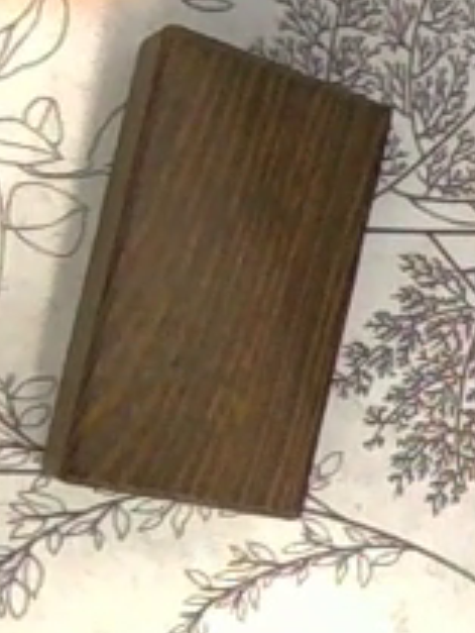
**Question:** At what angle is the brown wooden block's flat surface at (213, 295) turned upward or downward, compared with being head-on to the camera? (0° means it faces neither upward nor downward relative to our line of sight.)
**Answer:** up by 1 degree

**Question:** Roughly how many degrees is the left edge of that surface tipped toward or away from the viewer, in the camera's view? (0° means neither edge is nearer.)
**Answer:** toward by 13 degrees

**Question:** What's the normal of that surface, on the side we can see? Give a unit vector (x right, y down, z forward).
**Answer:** x=0.24, y=0.00, z=-0.97

